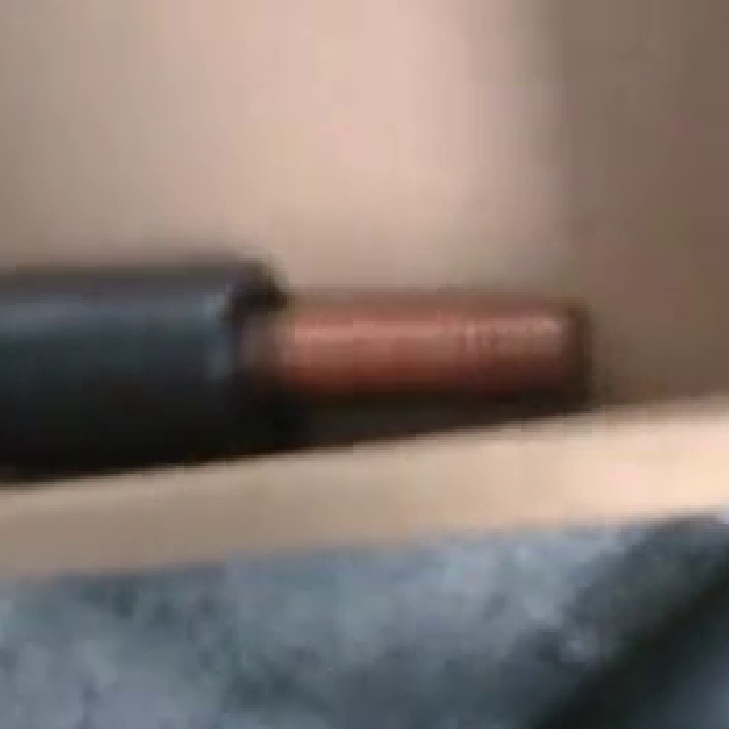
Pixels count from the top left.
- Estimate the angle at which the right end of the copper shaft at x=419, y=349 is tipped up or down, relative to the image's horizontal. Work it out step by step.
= Ends: right x=586, y=343; left x=244, y=355
Result: Up by 2 deg.
